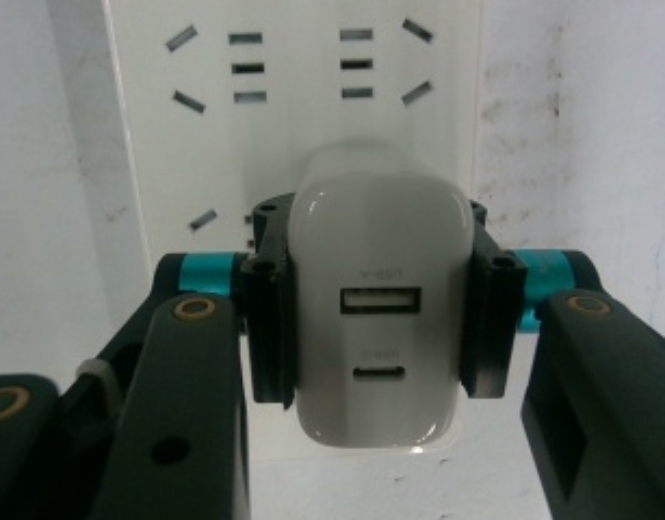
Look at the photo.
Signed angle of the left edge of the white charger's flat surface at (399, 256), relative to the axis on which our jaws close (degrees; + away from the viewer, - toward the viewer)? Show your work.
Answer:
Normal (right, down, forward): x=0.02, y=0.35, z=-0.94
Line between the fingertips: x=1.00, y=0.01, z=0.02
Result: 0
